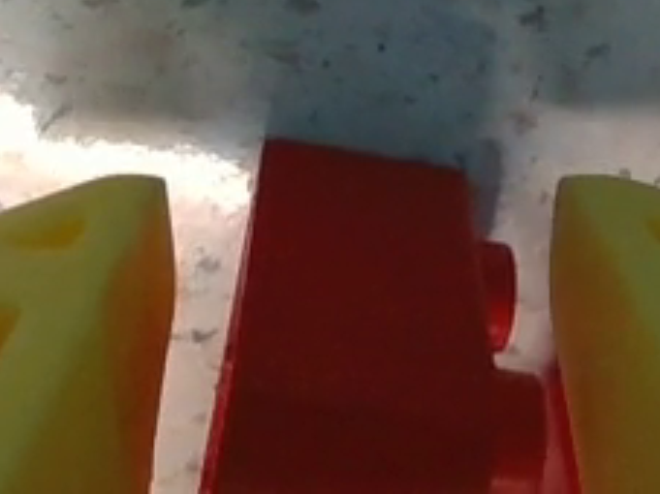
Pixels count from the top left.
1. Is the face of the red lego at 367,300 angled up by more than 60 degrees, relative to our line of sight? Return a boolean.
false
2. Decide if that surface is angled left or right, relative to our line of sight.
right
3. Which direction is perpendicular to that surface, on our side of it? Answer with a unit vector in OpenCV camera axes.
[0.11, -0.78, -0.62]
